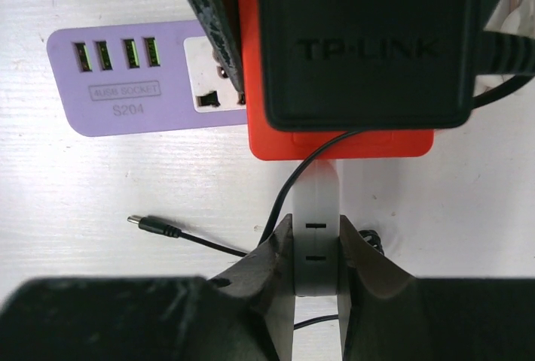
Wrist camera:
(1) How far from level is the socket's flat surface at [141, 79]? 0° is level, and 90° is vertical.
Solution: 1 degree
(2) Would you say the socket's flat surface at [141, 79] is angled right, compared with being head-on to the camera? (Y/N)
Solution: N
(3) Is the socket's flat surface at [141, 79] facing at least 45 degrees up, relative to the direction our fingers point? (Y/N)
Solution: N
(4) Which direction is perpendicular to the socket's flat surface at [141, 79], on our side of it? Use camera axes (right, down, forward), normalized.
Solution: (-0.14, 0.24, -0.96)
